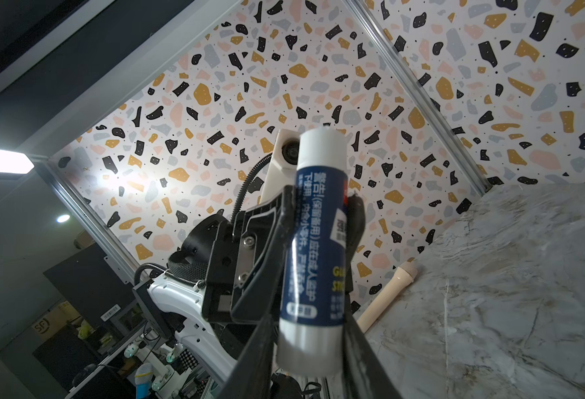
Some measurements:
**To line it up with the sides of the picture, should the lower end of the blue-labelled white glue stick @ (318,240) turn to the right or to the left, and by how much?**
turn it 4° right

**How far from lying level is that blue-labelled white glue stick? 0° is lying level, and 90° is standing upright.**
42°

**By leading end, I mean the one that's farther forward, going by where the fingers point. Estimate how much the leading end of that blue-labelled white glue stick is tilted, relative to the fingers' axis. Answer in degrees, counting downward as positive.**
-46

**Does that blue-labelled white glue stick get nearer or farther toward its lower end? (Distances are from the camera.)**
nearer

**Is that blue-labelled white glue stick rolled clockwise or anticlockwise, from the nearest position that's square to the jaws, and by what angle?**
8° clockwise

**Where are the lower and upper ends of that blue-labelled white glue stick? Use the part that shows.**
(308,376) and (326,127)

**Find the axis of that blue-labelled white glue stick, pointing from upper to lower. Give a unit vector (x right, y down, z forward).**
[-0.11, 0.95, -0.28]

